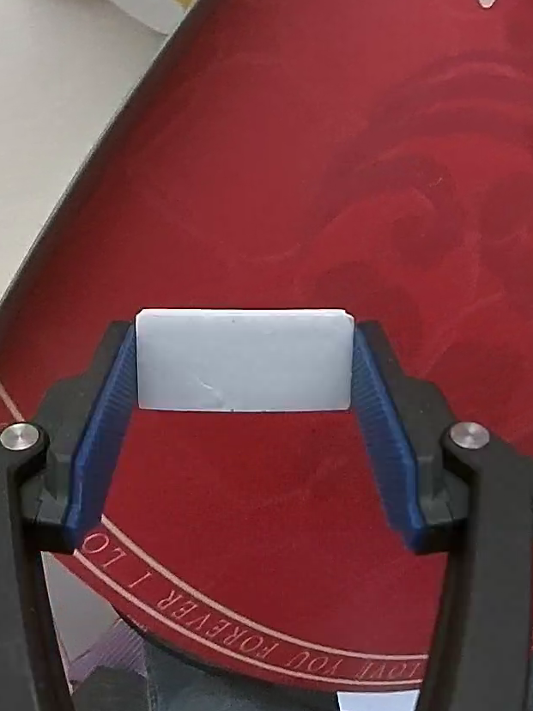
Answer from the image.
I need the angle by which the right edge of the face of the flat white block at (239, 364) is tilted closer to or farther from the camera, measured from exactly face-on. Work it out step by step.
Normal (right, down, forward): (0.00, 0.22, -0.97)
Result: 3 deg closer to the camera
